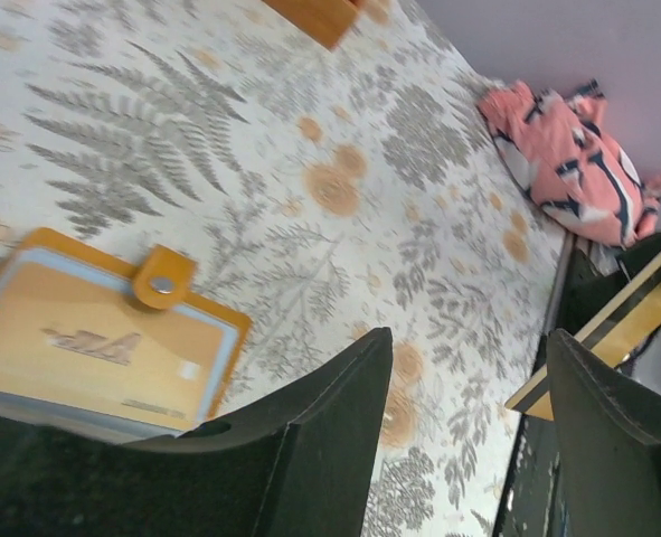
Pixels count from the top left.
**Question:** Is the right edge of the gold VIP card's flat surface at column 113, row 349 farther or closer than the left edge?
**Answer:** Farther.

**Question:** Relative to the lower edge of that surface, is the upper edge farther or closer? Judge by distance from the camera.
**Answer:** Farther.

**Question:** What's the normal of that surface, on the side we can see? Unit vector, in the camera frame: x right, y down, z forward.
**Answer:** [0.52, -0.43, -0.74]

